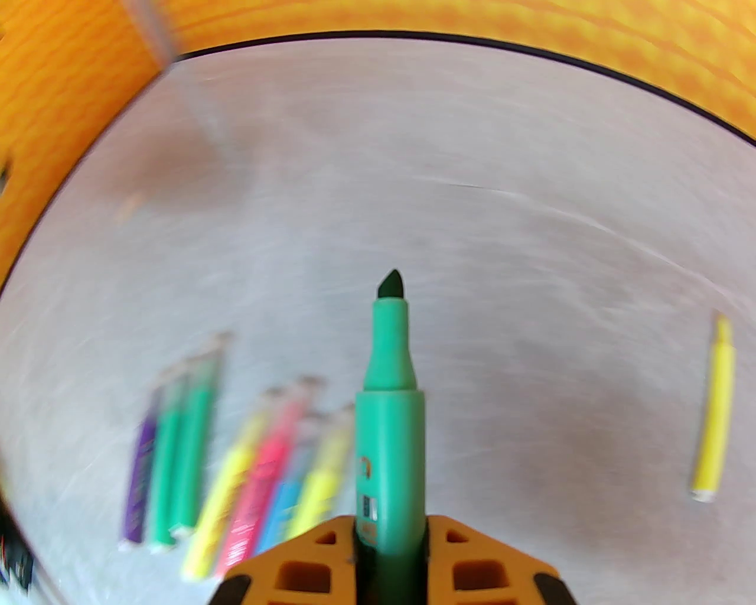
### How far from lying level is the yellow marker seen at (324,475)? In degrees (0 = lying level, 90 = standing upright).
12 degrees

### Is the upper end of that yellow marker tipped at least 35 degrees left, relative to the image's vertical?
no

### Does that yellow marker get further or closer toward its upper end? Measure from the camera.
further

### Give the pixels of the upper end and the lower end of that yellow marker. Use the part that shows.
(351,404) and (298,544)

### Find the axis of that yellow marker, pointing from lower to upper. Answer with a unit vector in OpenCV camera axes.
(0.30, -0.76, 0.57)

